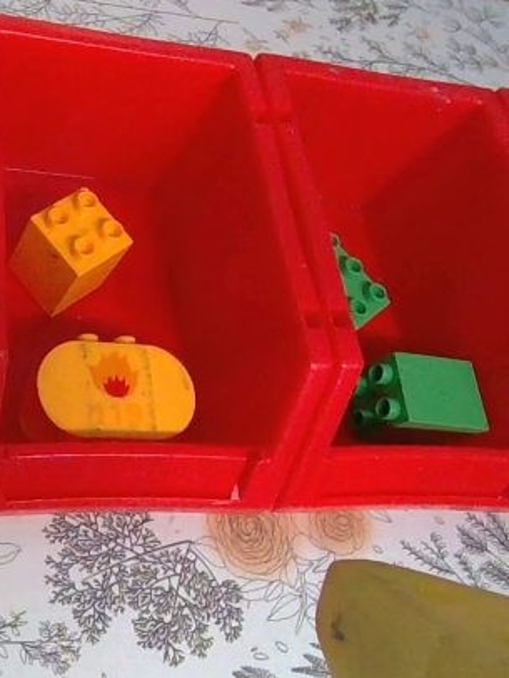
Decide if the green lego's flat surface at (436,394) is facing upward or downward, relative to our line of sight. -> upward
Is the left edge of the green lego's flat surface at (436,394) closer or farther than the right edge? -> closer
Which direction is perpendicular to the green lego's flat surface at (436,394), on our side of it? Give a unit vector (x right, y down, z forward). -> [0.50, -0.39, -0.78]
